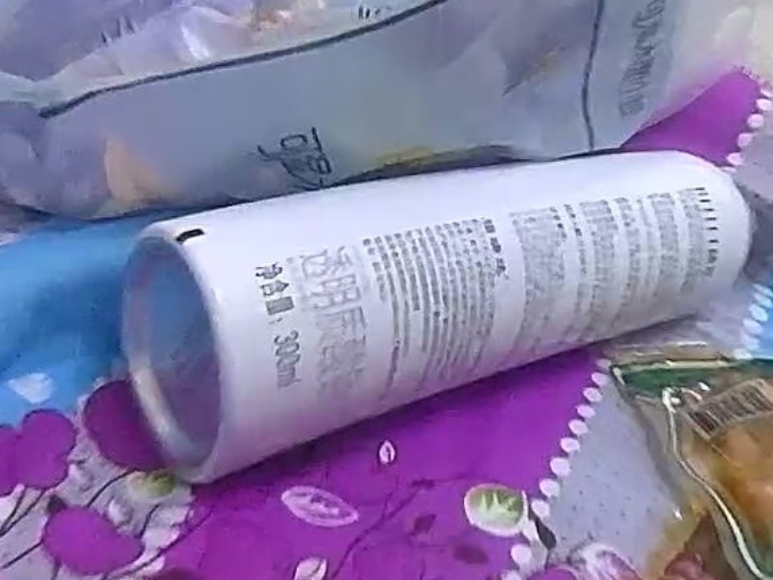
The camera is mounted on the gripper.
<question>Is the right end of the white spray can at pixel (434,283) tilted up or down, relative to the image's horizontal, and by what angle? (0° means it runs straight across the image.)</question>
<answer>15° up</answer>
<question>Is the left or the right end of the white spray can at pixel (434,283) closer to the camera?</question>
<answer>Left</answer>
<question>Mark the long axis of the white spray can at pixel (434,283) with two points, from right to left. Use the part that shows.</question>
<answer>(749,214) and (131,383)</answer>
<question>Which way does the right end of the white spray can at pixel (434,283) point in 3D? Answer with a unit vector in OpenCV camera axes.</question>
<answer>(0.79, -0.19, 0.59)</answer>
